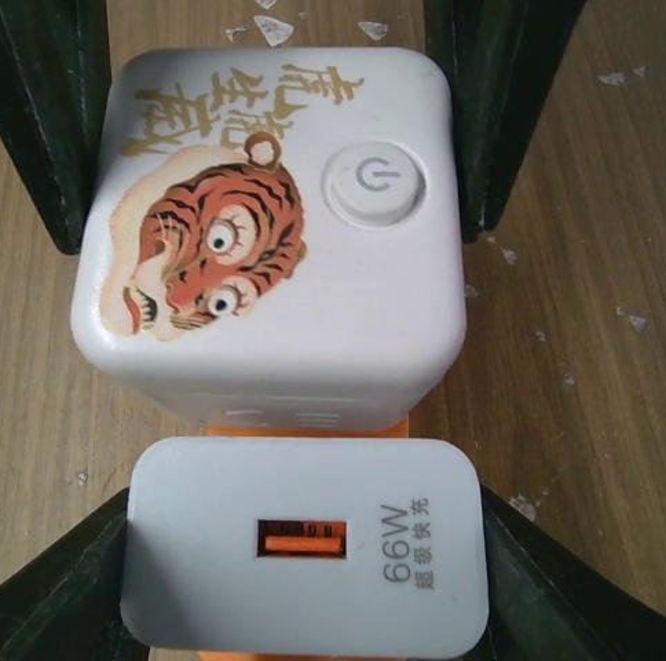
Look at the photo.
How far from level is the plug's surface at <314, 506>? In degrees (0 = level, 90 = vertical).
2 degrees

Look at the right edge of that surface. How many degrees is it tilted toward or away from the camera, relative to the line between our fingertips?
2 degrees toward

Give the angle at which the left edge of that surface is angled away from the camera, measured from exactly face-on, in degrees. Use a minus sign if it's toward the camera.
1

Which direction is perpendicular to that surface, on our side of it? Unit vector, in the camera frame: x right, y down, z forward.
[0.01, -0.29, -0.96]

